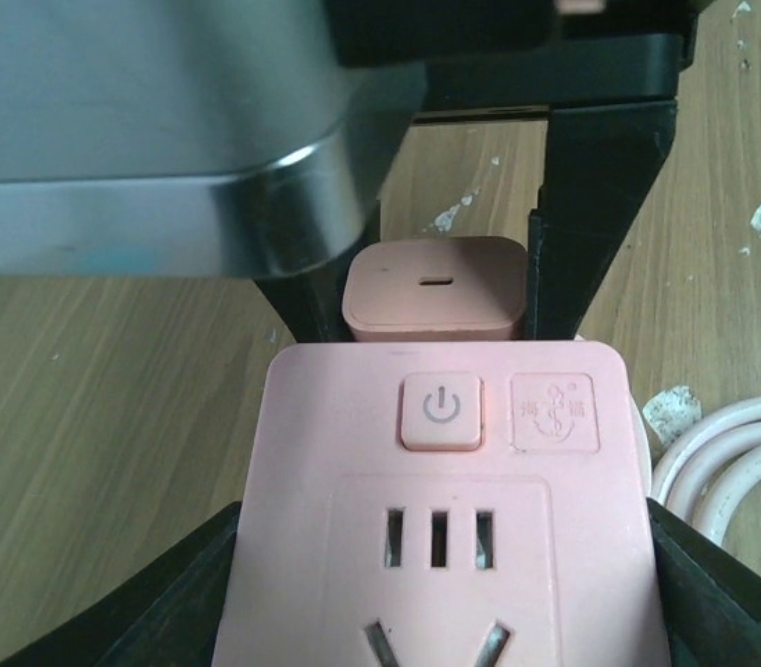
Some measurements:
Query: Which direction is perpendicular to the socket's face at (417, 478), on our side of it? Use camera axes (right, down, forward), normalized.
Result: x=-0.15, y=-0.50, z=-0.85
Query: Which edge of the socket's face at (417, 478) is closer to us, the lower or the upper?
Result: Lower.
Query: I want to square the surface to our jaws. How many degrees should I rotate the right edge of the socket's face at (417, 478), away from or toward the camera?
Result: Turn it 2° away from the camera.
